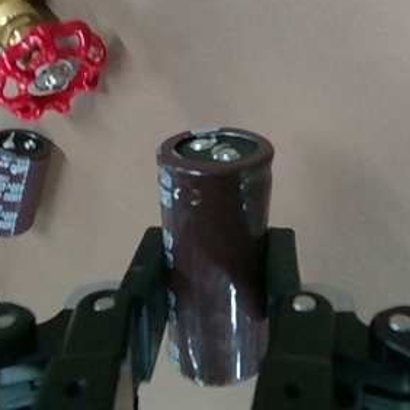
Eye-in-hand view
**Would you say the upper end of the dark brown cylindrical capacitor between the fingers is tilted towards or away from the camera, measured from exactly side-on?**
Towards the camera.

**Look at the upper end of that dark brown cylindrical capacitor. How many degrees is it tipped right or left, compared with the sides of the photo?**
2 deg left.

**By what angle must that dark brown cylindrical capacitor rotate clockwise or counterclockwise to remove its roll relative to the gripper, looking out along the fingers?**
0 deg.

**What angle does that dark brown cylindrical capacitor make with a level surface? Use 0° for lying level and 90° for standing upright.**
1 deg.

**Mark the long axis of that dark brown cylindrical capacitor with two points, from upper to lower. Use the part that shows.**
(212, 129) and (220, 385)

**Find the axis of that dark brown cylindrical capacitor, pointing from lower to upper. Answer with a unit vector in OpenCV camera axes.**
x=-0.04, y=-0.90, z=-0.43

